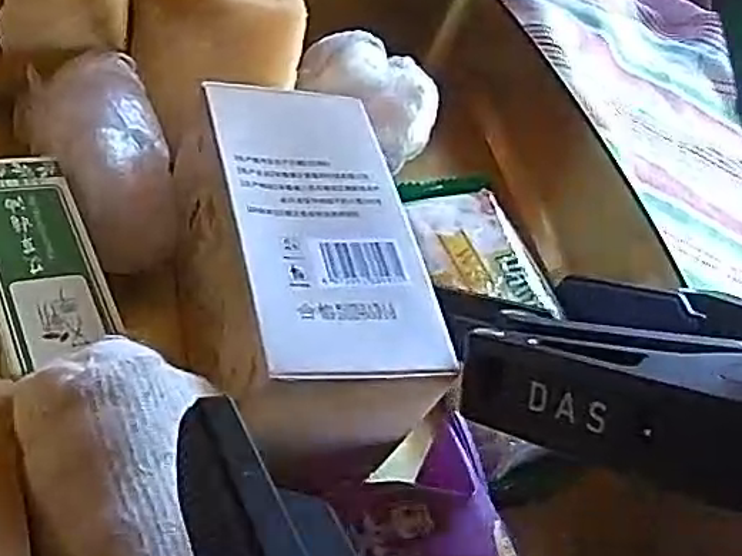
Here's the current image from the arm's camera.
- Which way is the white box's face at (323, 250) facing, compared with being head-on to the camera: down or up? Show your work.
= Normal (right, down, forward): [0.36, -0.61, -0.70]
Result: up
